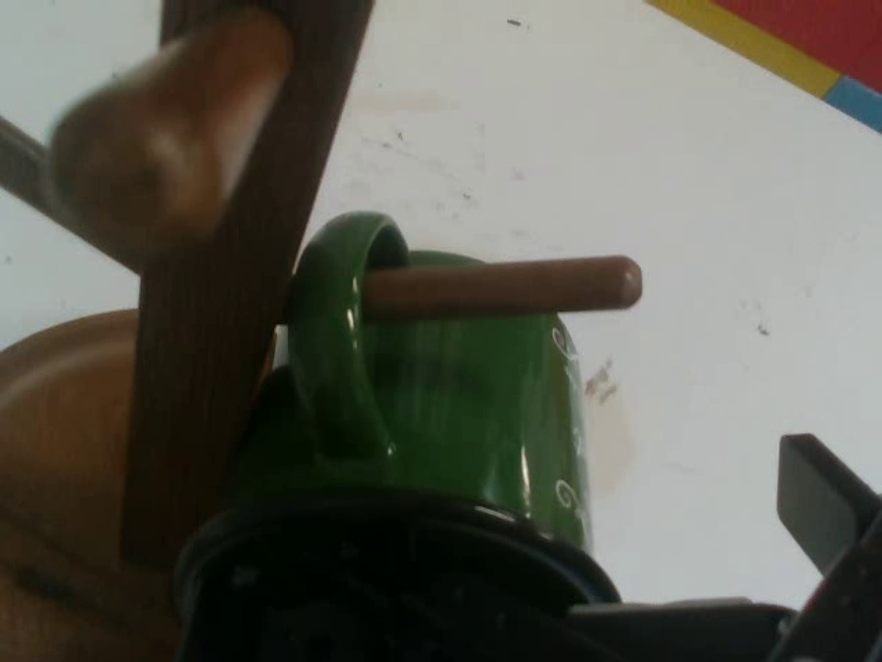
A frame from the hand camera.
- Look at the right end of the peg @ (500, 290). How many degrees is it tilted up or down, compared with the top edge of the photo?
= 4 deg up
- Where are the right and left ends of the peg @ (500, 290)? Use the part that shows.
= (641, 280) and (363, 300)
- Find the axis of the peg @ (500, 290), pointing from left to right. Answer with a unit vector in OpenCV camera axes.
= (0.98, -0.06, -0.16)
